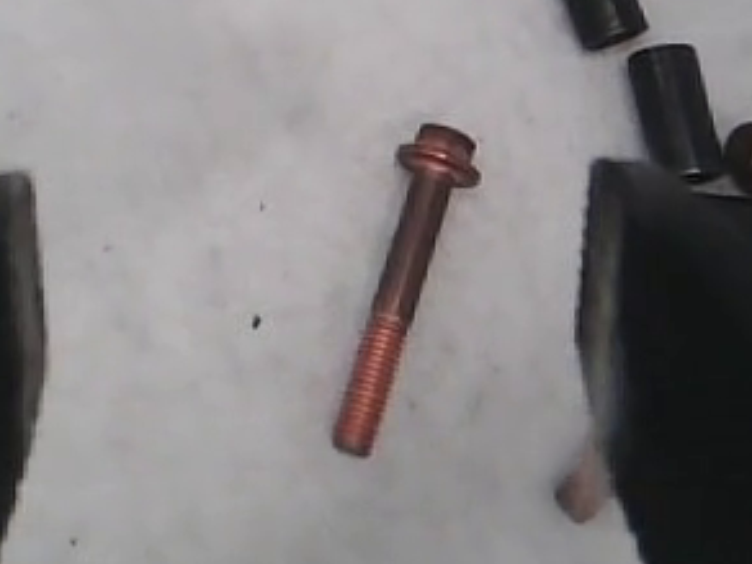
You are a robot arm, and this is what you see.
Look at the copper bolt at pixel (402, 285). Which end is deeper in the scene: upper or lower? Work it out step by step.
Ends: upper (447, 127); lower (353, 455)
Axis, lower to upper (right, down, forward): x=0.30, y=-0.93, z=0.23
Result: upper

